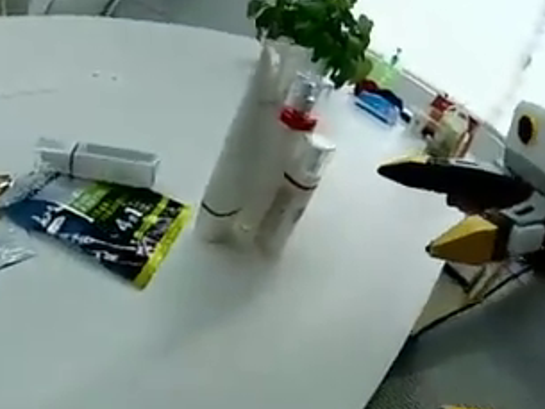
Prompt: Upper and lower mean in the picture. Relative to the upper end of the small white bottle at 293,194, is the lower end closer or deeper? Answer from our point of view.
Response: deeper

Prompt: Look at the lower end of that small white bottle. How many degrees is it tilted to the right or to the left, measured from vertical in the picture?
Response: to the left by 26°

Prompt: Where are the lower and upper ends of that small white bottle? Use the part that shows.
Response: 263,252 and 321,136

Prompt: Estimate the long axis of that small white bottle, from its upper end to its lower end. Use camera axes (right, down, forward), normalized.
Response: (-0.39, 0.81, 0.44)

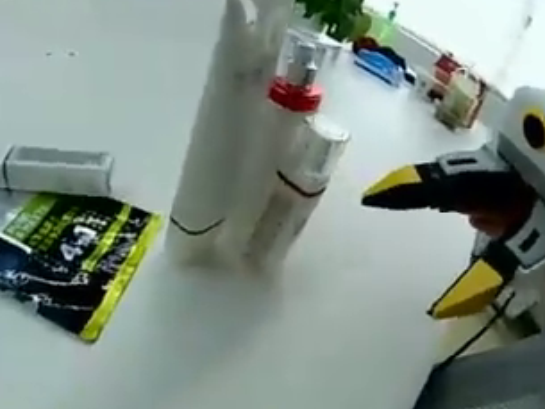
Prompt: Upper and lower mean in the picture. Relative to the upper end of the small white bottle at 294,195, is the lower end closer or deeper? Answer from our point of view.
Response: deeper

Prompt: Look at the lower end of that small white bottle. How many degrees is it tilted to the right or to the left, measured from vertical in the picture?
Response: to the left by 26°

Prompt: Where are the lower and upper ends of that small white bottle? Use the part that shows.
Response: 256,268 and 328,122

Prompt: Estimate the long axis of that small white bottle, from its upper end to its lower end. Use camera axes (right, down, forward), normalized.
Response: (-0.38, 0.78, 0.51)

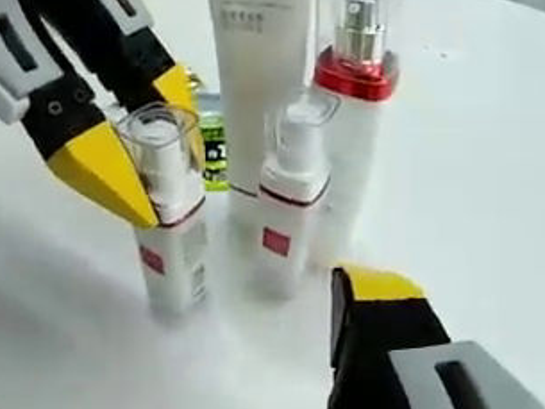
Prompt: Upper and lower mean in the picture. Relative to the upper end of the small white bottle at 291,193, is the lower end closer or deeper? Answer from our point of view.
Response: deeper

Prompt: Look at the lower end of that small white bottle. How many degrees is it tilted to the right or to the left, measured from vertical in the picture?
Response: to the left by 7°

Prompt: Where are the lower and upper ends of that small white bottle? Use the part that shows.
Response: 274,296 and 300,89

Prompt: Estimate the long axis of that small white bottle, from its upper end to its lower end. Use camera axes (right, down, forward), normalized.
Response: (-0.07, 0.77, 0.63)

